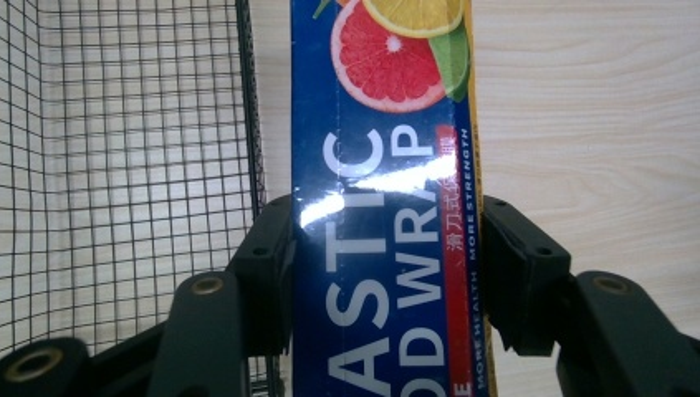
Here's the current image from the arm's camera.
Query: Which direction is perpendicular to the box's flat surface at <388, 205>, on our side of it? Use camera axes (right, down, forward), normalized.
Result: [0.00, -0.15, -0.99]
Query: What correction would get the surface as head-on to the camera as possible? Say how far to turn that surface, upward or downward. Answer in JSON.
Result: {"turn": "down", "degrees": 7}
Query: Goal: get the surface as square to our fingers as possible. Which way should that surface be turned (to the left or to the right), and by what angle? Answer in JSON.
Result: {"turn": "none", "degrees": 0}
